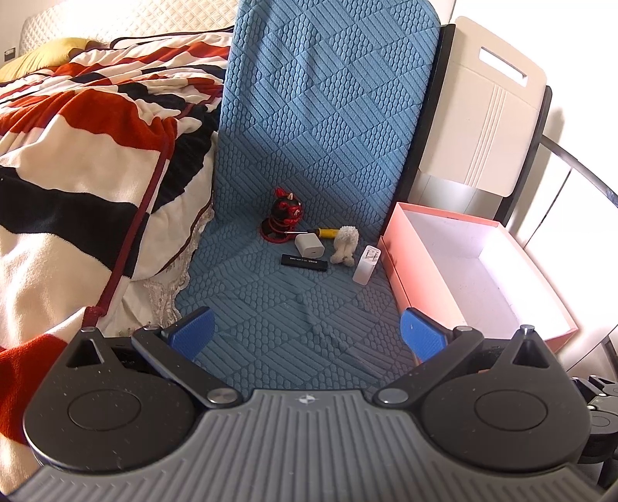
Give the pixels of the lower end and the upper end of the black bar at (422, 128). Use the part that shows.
(385, 236) and (450, 23)

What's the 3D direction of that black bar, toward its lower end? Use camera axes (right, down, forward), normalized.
(-0.20, 0.82, 0.54)

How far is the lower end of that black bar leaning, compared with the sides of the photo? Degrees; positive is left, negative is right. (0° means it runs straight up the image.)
17

